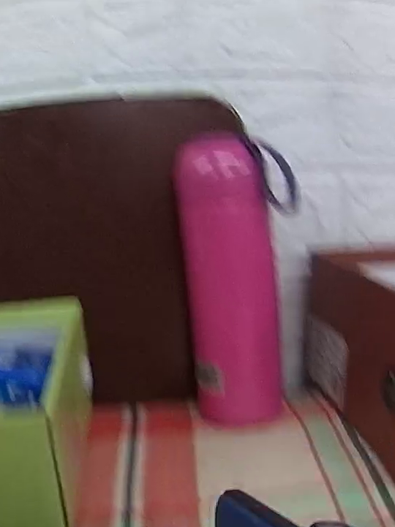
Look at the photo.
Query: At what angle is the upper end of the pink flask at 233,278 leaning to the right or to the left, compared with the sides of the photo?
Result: Left by 8°
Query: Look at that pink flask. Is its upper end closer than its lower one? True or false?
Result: True
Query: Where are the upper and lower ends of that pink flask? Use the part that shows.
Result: 208,133 and 248,425
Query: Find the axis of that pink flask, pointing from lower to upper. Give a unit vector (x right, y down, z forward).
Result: (-0.14, -0.98, -0.11)
